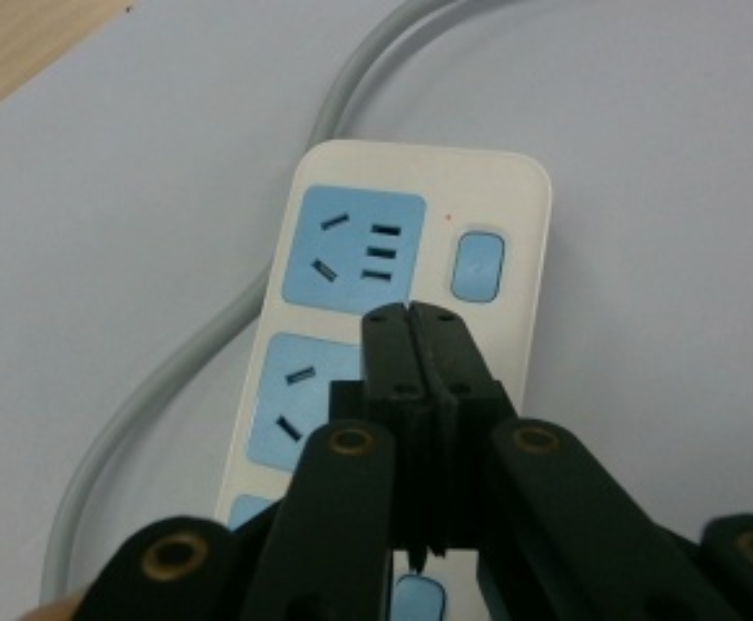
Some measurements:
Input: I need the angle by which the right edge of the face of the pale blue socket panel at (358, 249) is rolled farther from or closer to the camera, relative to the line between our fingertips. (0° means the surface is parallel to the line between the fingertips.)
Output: 13 deg closer.
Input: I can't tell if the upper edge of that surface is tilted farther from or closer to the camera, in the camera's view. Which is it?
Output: Farther.
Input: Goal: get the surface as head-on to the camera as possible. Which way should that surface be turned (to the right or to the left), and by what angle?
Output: Turn it 14 deg right.
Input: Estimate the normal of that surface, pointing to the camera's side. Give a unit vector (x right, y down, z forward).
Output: x=-0.20, y=-0.23, z=-0.95
